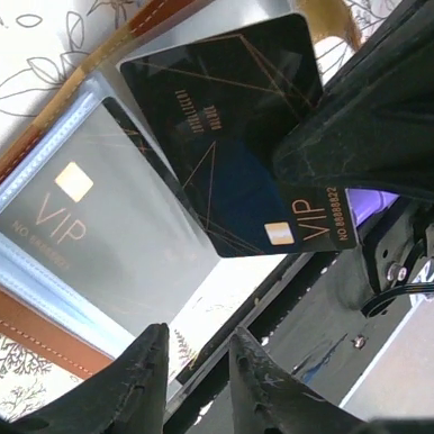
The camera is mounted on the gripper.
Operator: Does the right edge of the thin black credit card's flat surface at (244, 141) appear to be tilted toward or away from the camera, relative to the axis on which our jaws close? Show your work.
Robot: Normal (right, down, forward): [-0.21, 0.66, -0.72]
Line between the fingertips: [1.00, 0.00, 0.03]
Result: Toward the camera.
